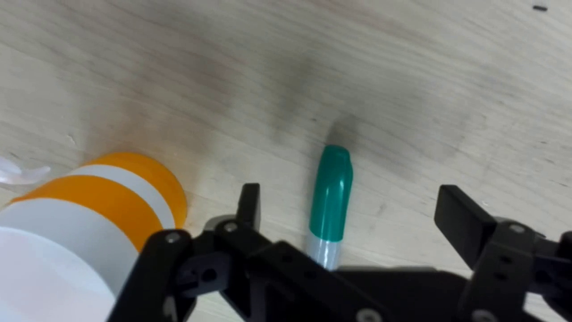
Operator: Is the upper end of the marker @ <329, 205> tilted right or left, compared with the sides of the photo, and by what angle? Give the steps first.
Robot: Ends: upper <339, 145>; lower <319, 268>
Result: 9° right
